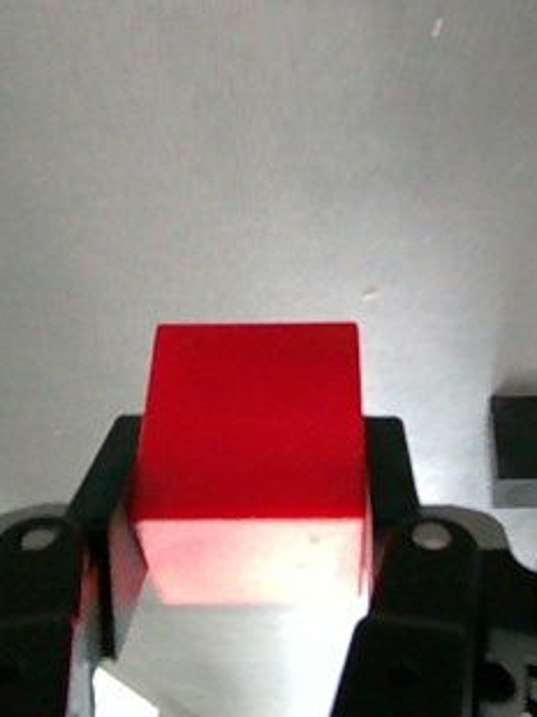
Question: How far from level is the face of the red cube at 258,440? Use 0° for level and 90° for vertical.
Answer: 85 degrees

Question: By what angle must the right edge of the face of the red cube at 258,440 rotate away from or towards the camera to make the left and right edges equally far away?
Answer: Turn it 3 degrees away from the camera

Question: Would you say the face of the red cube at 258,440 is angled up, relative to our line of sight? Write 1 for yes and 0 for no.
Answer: 1

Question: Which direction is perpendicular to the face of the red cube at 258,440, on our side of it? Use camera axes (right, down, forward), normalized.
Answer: (-0.04, -0.53, -0.84)

